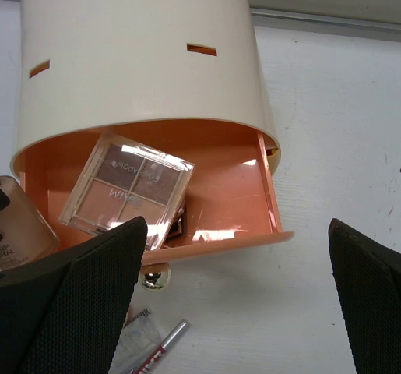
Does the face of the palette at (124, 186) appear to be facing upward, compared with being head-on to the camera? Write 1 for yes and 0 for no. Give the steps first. Normal (right, down, forward): (-0.15, -0.21, -0.97)
Result: 1
